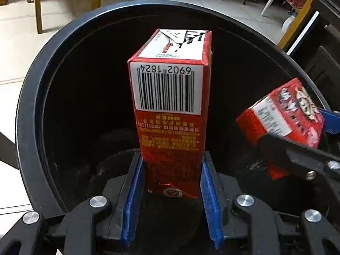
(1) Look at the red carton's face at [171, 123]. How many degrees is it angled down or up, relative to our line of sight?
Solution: 38 degrees down
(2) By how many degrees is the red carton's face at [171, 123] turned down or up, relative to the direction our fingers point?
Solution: 19 degrees down
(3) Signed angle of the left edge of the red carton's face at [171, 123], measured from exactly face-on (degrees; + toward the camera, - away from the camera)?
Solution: -12
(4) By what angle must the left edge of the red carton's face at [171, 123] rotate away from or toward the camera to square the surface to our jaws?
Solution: turn it 10 degrees toward the camera
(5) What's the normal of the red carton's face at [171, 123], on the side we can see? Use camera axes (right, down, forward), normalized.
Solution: (-0.17, 0.63, -0.76)
